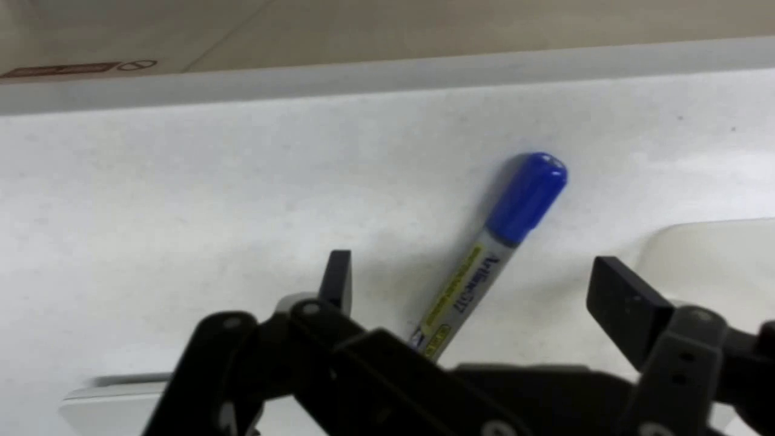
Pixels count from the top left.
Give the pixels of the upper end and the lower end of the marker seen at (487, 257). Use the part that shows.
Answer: (555, 157) and (421, 353)
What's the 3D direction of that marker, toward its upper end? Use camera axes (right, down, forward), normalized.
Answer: [0.40, -0.79, -0.46]
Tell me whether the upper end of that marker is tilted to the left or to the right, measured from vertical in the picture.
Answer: Right.
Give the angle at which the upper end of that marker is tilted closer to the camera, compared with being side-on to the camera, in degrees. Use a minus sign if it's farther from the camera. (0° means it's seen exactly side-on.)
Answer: 27
